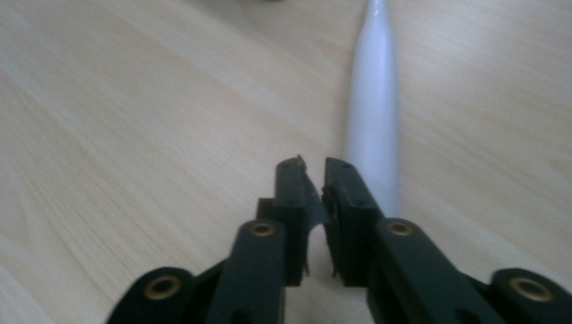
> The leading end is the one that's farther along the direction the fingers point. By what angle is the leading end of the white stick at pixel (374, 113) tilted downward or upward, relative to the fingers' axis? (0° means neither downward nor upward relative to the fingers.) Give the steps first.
Ends: upper (373, 0); lower (374, 216)
Axis, lower to upper (right, down, forward): (0.14, -0.88, 0.46)
Fingers: (-0.01, -0.31, 0.95)
Result: 44° upward
